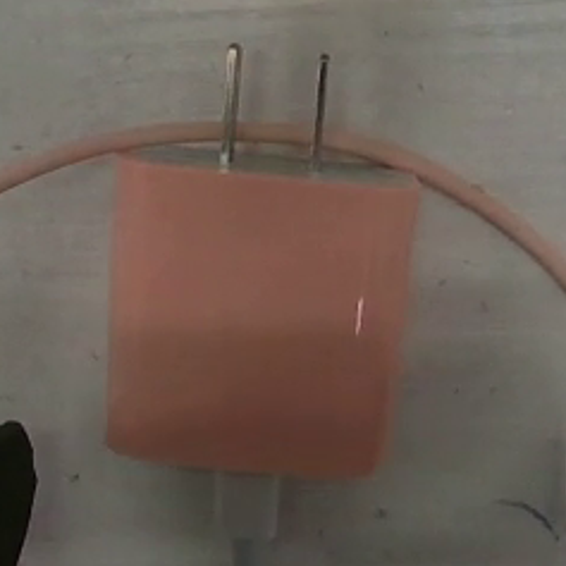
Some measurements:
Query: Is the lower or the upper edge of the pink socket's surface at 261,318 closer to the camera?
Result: the upper edge
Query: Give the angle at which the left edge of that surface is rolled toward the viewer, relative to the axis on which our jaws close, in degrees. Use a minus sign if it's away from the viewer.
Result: 1
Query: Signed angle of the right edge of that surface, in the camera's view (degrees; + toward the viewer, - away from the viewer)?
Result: 4
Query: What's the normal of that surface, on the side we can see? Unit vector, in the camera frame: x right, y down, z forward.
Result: x=-0.04, y=0.24, z=-0.97
